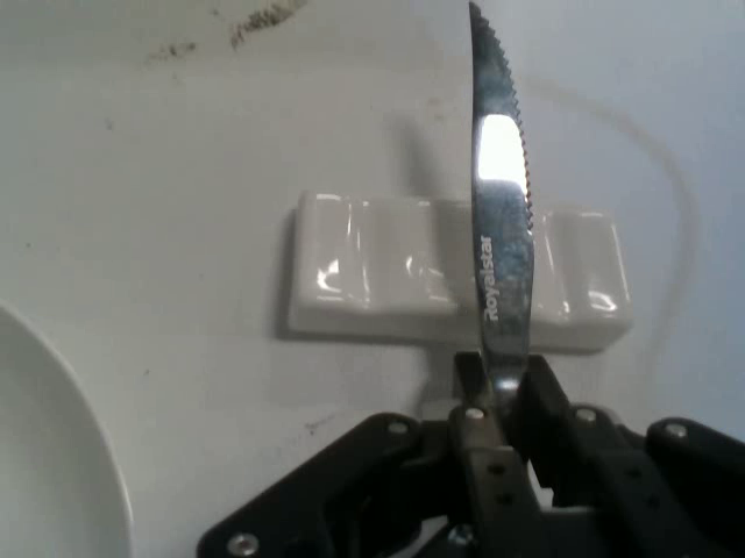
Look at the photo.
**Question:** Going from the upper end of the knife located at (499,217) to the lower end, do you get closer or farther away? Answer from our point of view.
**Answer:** Closer

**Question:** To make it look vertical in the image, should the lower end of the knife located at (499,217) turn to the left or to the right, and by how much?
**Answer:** Turn it 3° to the left

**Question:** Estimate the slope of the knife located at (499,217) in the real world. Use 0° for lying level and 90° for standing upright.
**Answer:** 10°

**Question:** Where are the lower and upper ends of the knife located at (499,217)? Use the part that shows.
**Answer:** (509,422) and (491,0)

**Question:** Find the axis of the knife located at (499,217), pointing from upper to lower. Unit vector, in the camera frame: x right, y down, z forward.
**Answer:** [0.01, 0.98, -0.19]

